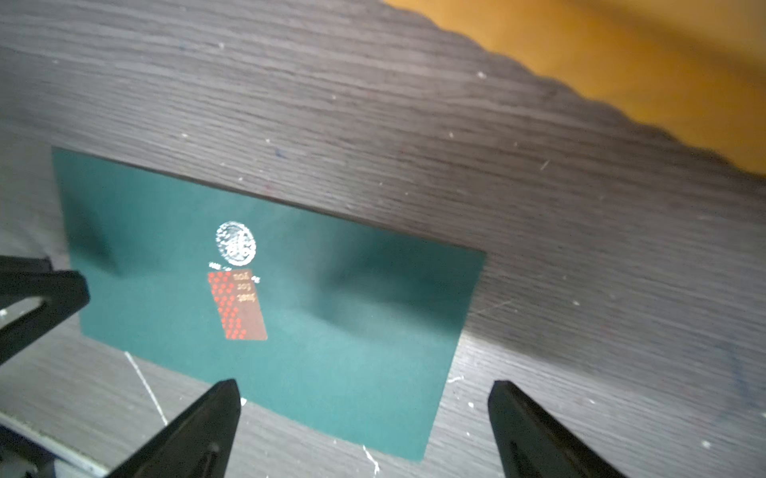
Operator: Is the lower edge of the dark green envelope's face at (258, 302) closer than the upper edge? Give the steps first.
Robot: Normal (right, down, forward): x=-0.18, y=0.27, z=-0.95
Result: no
